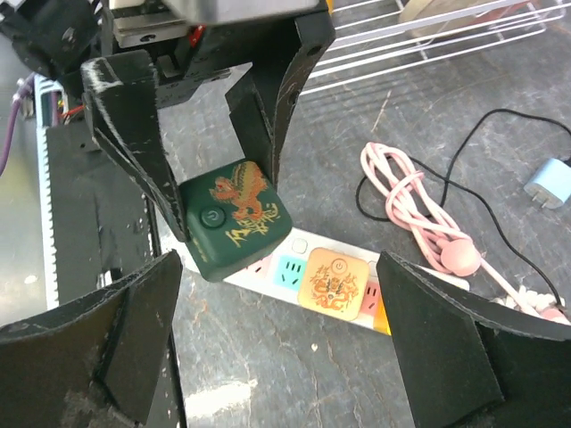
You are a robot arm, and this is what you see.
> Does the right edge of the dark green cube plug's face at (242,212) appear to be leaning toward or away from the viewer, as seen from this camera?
Away.
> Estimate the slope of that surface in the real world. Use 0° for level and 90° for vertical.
17°.
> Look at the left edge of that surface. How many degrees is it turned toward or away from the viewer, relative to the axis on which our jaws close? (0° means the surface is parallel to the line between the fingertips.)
16° toward.
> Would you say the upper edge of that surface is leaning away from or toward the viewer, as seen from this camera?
Away.
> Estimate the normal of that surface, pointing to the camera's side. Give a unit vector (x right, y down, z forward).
(0.27, -0.32, -0.91)
